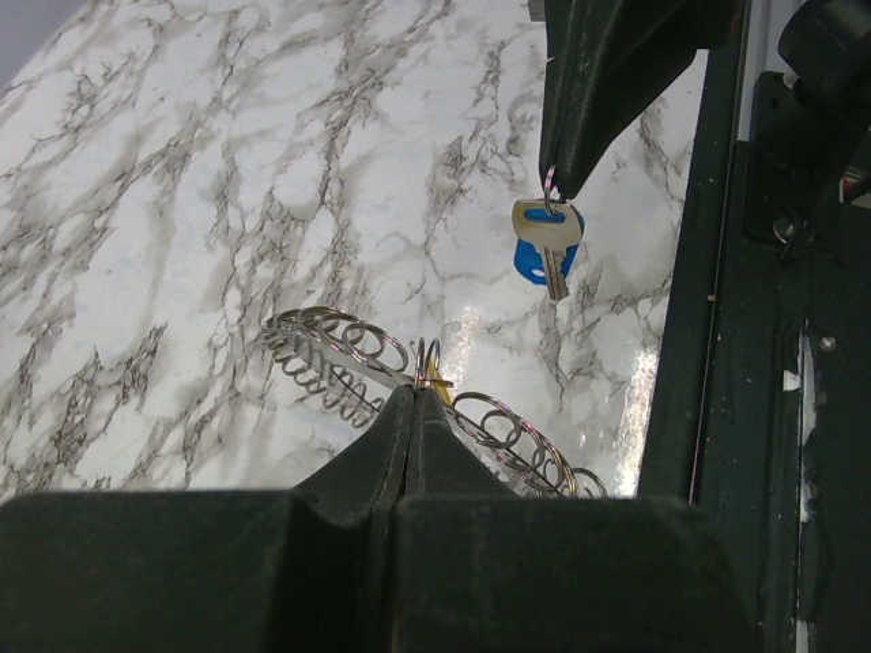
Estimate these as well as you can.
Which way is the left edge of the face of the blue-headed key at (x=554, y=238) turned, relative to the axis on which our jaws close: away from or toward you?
away
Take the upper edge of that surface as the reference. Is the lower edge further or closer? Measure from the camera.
further
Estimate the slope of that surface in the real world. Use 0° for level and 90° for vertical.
71 degrees
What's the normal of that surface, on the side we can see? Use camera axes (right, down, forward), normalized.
x=-0.26, y=0.67, z=-0.69
